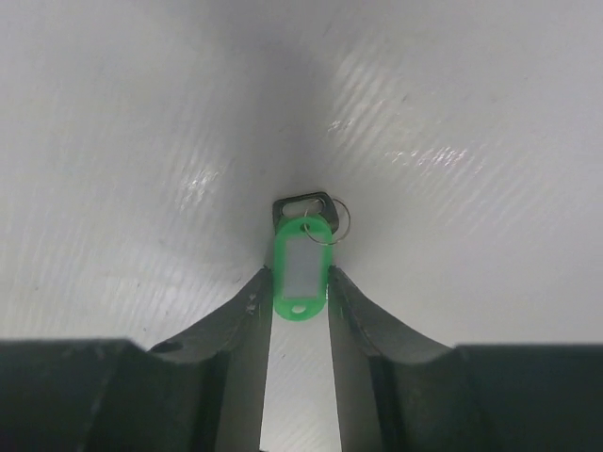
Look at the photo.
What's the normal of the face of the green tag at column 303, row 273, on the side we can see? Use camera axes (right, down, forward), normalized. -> x=0.12, y=0.37, z=-0.92
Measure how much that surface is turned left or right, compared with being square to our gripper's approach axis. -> 8 degrees right
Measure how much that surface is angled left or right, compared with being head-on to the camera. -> 8 degrees right
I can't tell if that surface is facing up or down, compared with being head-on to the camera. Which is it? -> down
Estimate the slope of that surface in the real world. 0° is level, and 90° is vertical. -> 7 degrees
